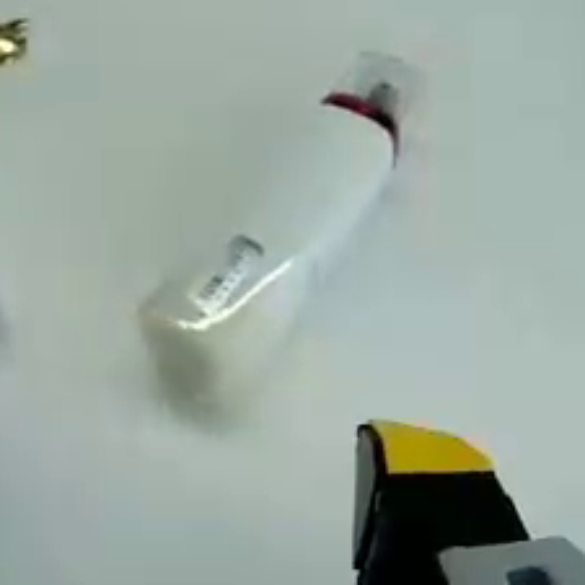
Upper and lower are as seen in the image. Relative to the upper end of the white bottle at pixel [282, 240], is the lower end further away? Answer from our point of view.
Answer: nope
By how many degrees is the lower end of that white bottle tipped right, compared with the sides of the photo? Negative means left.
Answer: -34
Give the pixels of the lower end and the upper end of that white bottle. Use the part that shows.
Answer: [168, 394] and [381, 78]
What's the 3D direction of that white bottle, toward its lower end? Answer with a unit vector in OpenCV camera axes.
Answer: x=-0.49, y=0.76, z=-0.43
